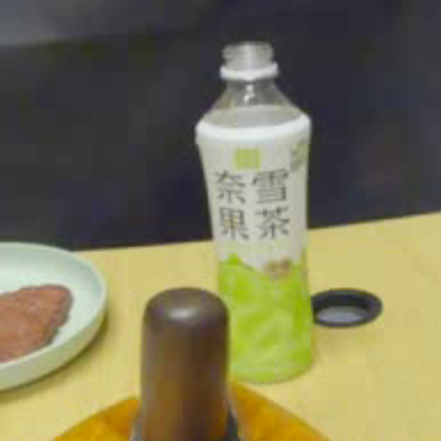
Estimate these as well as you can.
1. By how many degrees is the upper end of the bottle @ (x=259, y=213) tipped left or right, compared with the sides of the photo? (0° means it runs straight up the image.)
6° left
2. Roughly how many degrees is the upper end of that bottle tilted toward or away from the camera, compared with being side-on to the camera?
22° toward the camera
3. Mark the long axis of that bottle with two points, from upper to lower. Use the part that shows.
(x=240, y=42) and (x=276, y=383)
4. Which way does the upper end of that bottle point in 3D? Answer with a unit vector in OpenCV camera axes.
(-0.10, -0.93, -0.35)
